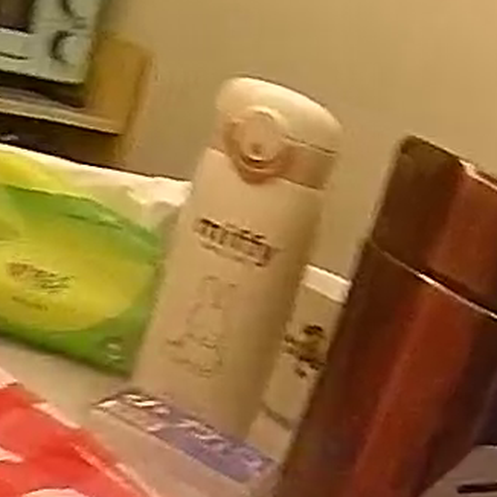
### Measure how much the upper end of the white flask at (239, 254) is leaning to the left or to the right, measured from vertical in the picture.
right by 17 degrees

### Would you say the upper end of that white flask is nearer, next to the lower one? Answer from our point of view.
yes

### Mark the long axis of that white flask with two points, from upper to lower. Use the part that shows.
(285, 87) and (186, 421)

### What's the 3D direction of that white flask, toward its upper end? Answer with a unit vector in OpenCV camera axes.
x=0.32, y=-0.93, z=-0.18

